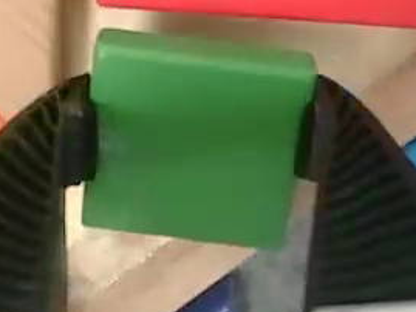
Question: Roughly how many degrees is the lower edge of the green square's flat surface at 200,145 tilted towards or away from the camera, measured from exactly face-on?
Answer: away by 31°

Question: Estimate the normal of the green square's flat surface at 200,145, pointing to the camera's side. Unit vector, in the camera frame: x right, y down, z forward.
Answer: (-0.02, 0.53, -0.85)

